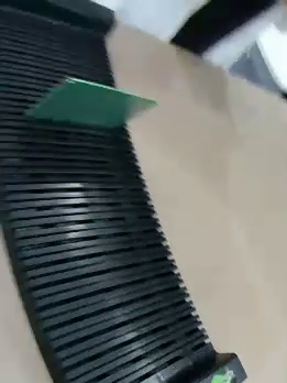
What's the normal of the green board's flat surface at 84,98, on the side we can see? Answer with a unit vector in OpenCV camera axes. [0.24, 0.95, -0.19]
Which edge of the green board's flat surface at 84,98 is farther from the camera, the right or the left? the right edge
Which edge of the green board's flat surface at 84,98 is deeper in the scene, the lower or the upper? the lower edge
